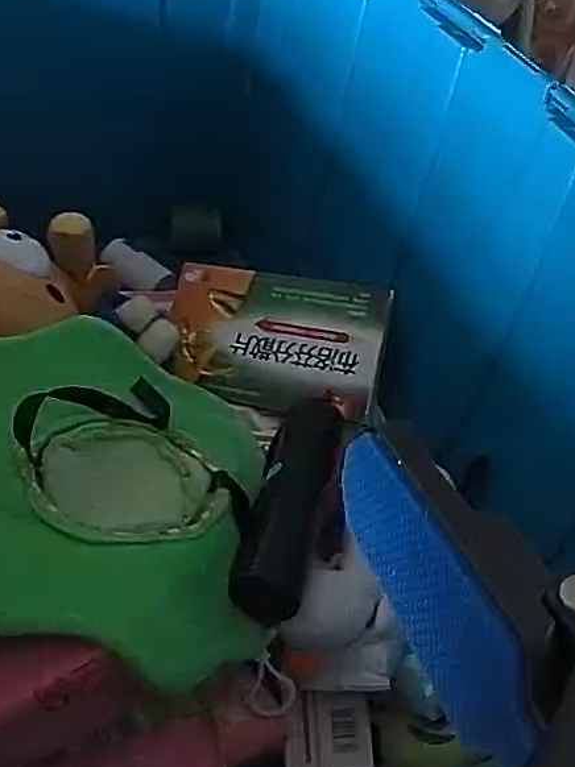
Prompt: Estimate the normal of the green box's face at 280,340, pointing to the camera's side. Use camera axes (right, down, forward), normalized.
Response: [-0.18, -0.24, -0.95]

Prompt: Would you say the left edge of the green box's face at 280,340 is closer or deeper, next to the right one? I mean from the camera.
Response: Deeper.

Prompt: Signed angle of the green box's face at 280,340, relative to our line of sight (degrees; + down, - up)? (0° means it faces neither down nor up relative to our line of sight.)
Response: -17

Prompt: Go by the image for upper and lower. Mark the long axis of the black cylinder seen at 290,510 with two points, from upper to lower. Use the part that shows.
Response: 324,395 and 250,623

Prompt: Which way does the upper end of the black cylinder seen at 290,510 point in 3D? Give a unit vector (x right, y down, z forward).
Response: [0.18, -0.53, 0.83]

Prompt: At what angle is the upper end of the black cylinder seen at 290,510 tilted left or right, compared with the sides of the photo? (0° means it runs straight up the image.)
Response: Right by 18°.

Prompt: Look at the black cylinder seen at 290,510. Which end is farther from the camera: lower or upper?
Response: The upper end.

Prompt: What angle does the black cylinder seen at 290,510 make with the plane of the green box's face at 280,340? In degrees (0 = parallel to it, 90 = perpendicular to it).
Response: 44°.

